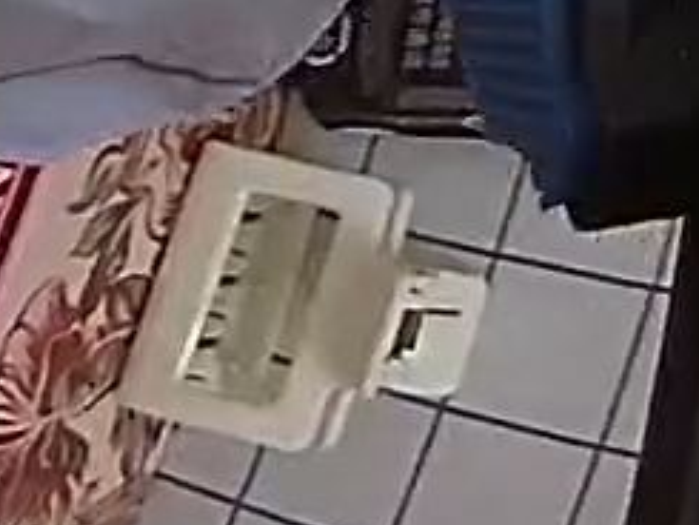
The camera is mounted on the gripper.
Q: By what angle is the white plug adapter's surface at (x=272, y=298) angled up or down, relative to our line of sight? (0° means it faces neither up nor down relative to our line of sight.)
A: 1° down
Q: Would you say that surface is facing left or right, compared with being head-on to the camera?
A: Left
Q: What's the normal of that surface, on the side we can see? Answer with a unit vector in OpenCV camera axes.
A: [-0.14, -0.01, -0.99]
